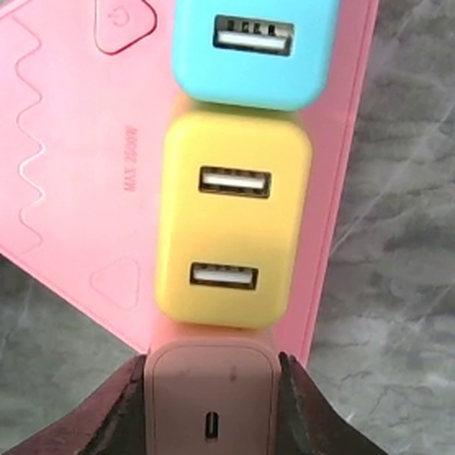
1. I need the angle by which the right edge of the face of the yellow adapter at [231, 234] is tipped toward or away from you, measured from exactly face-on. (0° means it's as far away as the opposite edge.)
6° toward
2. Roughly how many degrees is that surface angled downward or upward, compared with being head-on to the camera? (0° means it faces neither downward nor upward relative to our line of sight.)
23° down
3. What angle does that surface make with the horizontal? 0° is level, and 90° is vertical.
6°
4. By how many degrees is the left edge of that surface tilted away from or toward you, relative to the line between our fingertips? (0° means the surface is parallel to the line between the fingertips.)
5° away
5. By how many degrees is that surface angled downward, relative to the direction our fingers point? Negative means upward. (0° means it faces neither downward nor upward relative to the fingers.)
-22
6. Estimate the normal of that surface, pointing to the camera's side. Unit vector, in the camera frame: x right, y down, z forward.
[-0.10, 0.38, -0.92]
